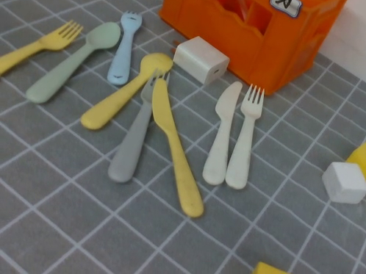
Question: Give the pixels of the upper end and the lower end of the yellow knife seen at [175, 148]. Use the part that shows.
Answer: [153, 80] and [196, 217]

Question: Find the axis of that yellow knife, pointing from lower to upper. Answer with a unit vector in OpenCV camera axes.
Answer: [-0.25, -0.75, 0.62]

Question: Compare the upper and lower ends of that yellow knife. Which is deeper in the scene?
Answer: the upper end

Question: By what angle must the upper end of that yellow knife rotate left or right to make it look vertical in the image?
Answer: turn it right by 17 deg

